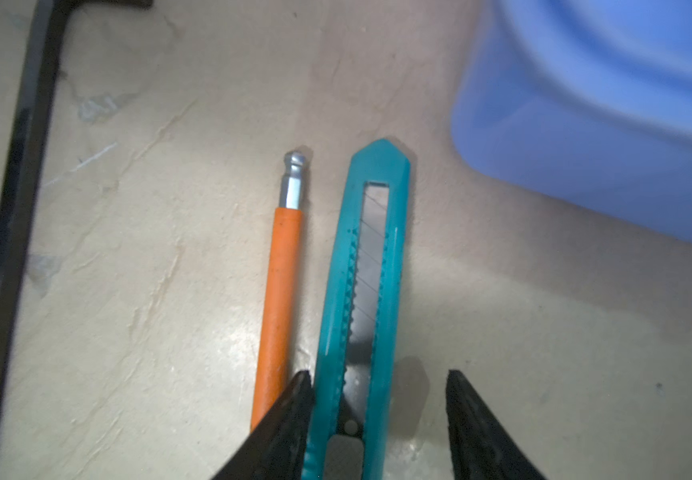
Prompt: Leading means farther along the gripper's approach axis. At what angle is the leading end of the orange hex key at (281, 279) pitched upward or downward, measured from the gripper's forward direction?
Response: Upward by 60 degrees.

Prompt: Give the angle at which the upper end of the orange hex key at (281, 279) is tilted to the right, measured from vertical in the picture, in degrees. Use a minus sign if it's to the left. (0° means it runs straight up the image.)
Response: 7

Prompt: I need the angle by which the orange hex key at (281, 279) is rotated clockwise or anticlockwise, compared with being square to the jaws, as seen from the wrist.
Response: Clockwise by 7 degrees.

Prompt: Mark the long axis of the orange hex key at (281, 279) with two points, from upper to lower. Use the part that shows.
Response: (297, 151) and (264, 429)

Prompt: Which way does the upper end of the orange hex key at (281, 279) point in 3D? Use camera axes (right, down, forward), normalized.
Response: [0.11, -0.99, 0.03]

